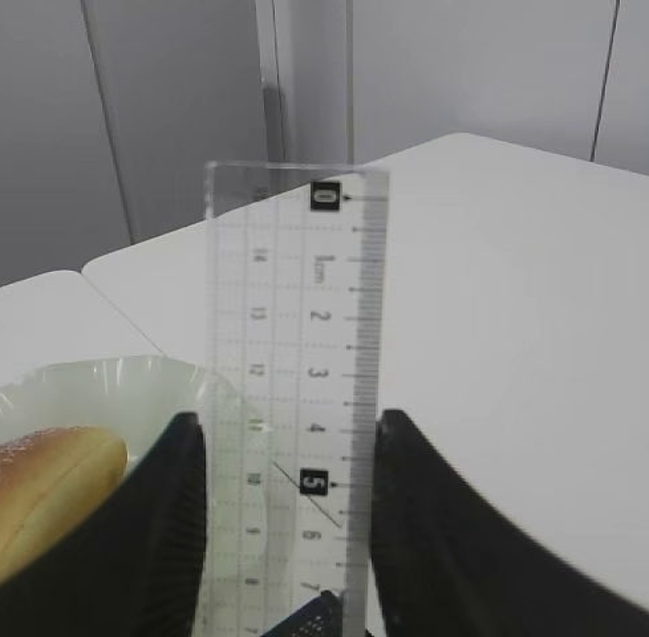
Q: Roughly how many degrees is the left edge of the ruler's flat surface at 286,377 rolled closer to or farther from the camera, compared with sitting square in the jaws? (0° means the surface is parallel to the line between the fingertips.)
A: 7° farther
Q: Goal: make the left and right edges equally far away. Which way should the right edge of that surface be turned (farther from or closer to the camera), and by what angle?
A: turn it 7° farther from the camera
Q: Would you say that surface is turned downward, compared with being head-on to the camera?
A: yep
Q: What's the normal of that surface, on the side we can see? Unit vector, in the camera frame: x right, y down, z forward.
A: x=-0.05, y=0.18, z=-0.98
